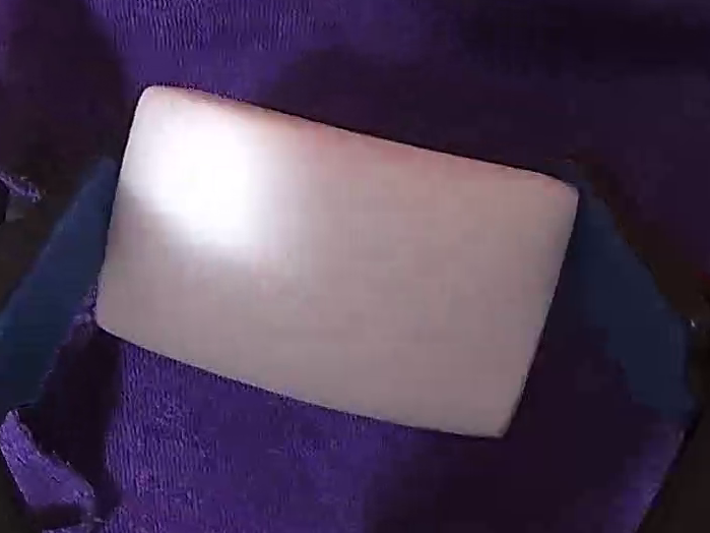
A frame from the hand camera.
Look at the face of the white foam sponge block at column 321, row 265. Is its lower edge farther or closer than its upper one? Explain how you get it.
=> Normal (right, down, forward): (-0.06, 0.18, -0.98)
Result: farther
